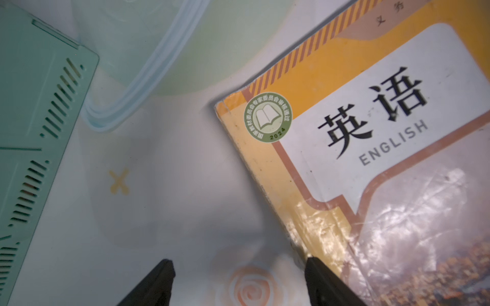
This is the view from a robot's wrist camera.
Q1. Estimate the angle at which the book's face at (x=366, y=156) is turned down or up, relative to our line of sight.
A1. Down by 1°

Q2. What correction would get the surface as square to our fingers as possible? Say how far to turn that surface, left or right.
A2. Turn it right by 13°

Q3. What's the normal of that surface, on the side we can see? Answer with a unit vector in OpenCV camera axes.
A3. [-0.18, 0.00, -0.98]

